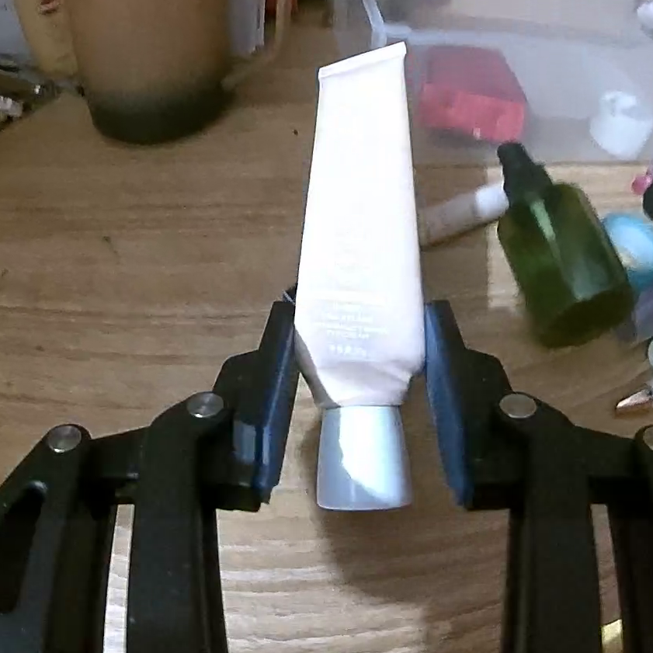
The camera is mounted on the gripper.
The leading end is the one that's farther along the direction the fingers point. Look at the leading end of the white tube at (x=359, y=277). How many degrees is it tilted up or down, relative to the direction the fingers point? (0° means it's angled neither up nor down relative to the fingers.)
Up by 36°.

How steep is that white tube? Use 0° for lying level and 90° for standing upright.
8°.

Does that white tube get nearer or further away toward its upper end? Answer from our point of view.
Further away.

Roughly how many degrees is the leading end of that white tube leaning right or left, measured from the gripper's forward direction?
0°.

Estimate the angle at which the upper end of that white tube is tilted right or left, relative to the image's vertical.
Right by 1°.

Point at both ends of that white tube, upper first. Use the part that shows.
(x=361, y=43) and (x=357, y=509)

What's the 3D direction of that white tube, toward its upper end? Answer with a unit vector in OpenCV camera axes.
[0.04, -0.92, 0.39]

